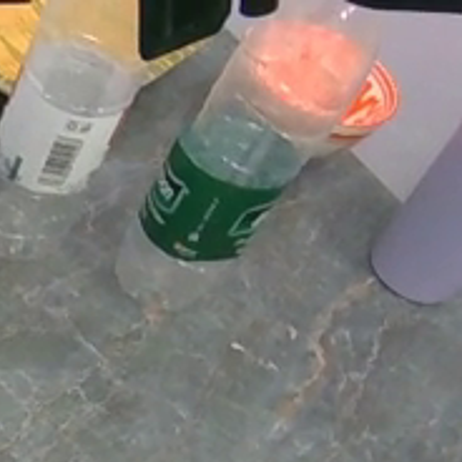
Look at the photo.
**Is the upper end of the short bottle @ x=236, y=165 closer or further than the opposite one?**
closer

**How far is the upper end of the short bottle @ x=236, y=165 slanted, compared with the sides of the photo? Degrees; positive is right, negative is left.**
35

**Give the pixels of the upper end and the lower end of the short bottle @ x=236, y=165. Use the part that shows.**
x=349, y=2 and x=142, y=302

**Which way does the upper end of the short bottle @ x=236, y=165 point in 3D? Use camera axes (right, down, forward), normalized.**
[0.49, -0.72, -0.48]

